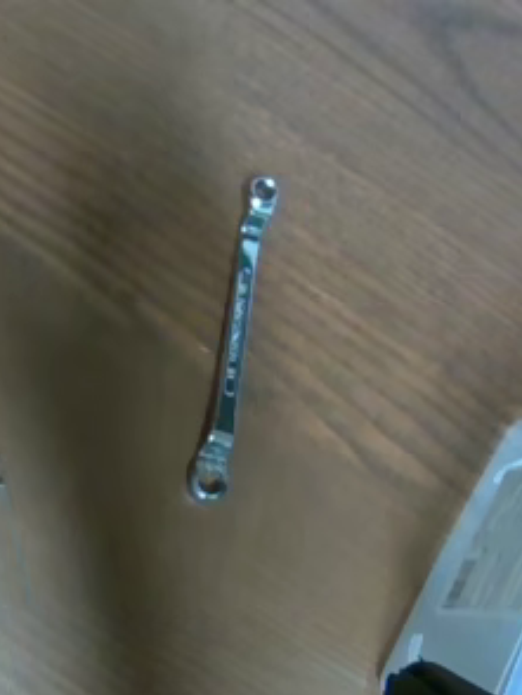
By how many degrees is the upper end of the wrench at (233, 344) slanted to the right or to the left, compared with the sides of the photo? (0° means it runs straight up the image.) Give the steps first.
Ends: upper (261, 177); lower (206, 503)
Result: 10 degrees right.
